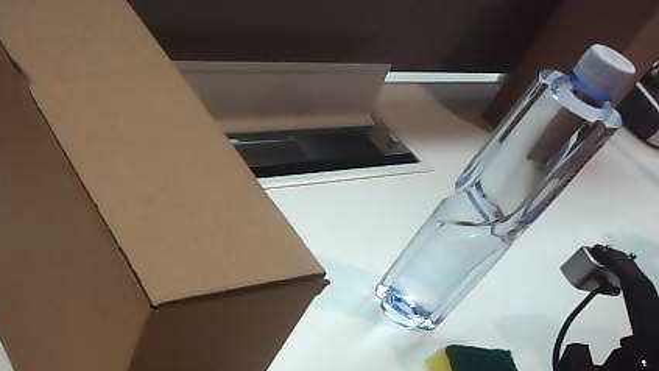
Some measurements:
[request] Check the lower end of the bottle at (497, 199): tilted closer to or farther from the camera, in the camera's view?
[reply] farther
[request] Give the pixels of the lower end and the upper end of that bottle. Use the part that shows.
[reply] (391, 320) and (621, 54)
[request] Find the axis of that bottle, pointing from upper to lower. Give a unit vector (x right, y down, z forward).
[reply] [-0.44, 0.73, 0.51]
